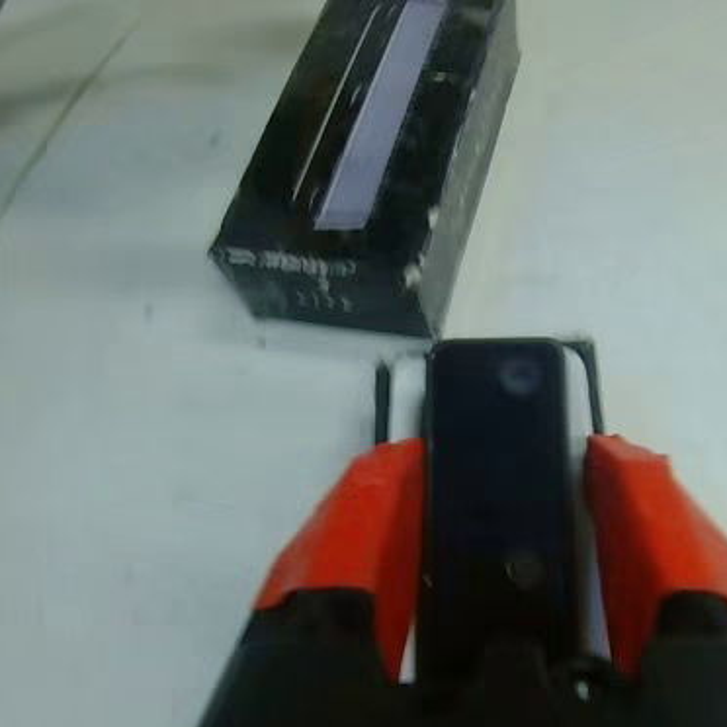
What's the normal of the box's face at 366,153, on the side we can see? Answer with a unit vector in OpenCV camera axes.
x=-0.27, y=-0.54, z=-0.80

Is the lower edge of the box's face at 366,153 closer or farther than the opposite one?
Closer

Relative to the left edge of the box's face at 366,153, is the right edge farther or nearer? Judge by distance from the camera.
Nearer

